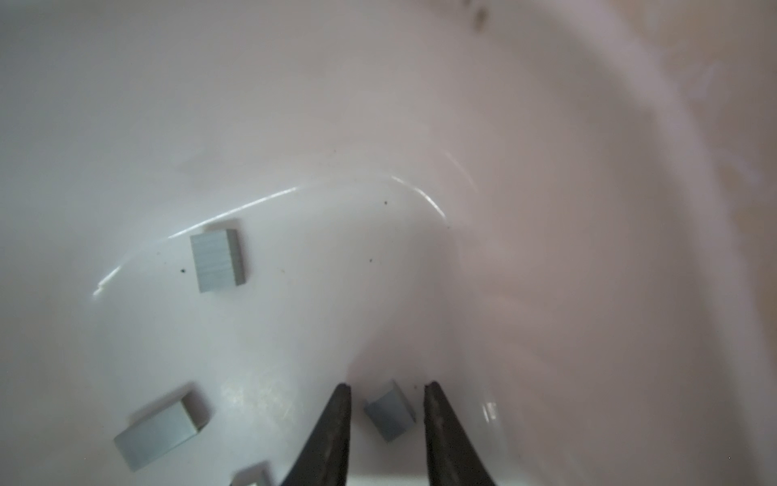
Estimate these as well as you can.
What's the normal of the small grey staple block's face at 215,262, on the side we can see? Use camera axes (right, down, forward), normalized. x=0.02, y=0.02, z=-1.00
